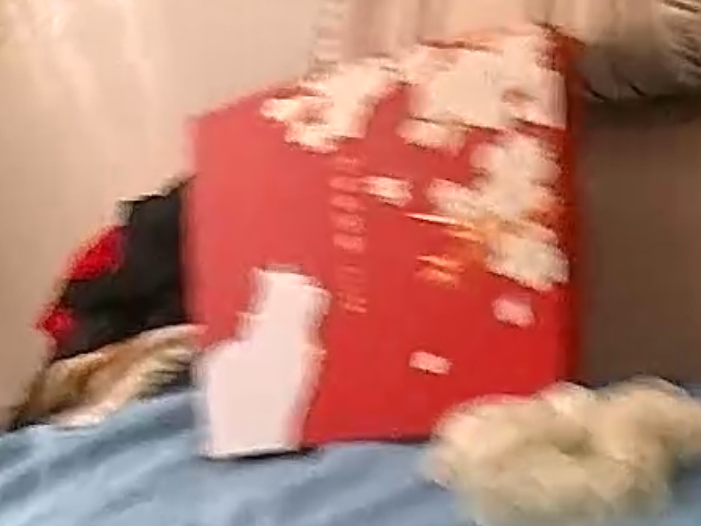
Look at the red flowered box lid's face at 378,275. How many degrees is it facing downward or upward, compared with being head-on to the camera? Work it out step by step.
Normal (right, down, forward): [-0.54, -0.06, -0.84]
Result: 4 degrees up
